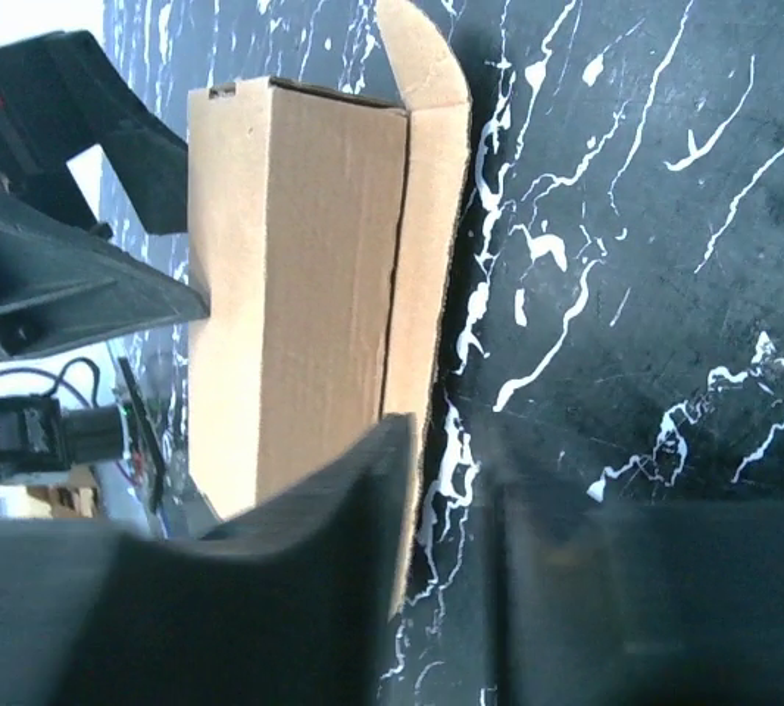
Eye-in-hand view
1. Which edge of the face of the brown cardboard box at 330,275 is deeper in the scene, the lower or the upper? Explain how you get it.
Normal (right, down, forward): (0.33, 0.29, -0.90)
Result: Lower.
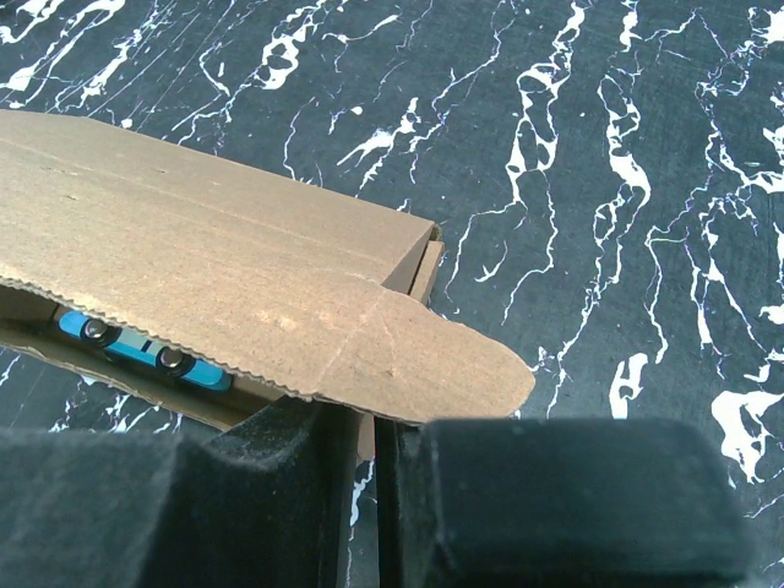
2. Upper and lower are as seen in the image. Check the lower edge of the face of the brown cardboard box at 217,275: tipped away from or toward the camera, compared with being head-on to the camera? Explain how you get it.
Normal (right, down, forward): (0.27, -0.90, -0.36)
Result: Toward.
